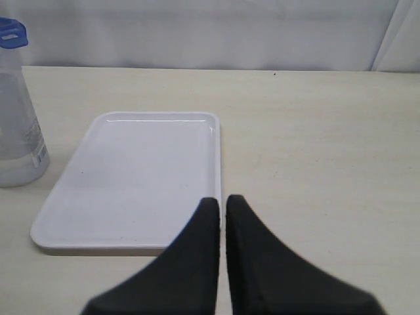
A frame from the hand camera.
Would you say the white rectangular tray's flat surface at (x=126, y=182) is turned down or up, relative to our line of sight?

up

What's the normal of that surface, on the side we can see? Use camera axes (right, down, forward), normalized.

x=0.01, y=-0.80, z=-0.60

